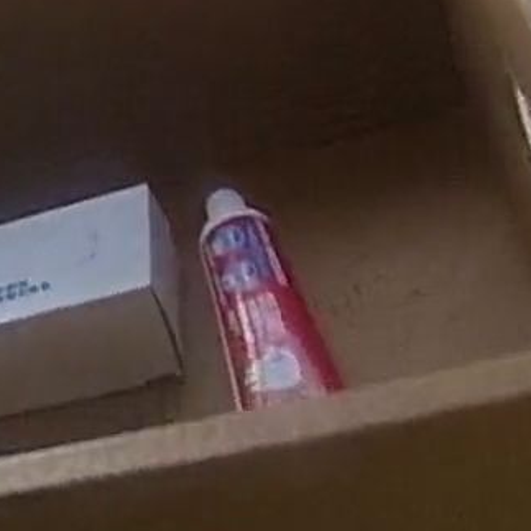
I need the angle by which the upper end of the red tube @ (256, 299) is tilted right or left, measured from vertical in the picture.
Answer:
left by 19°
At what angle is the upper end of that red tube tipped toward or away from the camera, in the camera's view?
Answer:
away from the camera by 51°
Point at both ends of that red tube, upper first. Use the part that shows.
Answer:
(215, 190) and (291, 409)
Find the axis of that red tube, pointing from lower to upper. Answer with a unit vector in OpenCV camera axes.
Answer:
(-0.23, -0.57, 0.79)
